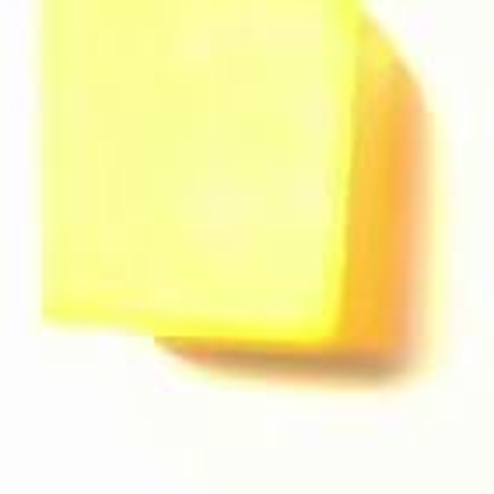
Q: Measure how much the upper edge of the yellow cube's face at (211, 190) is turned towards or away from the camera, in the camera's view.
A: away by 7 degrees
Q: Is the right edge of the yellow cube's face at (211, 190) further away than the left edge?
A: no
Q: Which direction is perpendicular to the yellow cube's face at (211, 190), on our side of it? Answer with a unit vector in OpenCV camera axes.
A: [-0.30, -0.08, -0.95]
